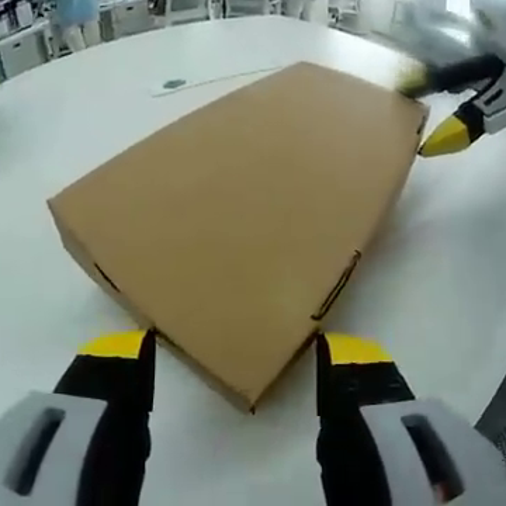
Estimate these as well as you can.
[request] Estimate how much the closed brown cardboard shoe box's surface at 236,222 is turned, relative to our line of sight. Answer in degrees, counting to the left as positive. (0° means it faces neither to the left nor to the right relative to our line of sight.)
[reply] -1
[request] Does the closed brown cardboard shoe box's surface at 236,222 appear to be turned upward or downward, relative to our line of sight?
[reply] upward
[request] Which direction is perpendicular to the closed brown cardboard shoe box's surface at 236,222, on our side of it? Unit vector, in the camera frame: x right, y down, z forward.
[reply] (0.06, -0.56, -0.83)
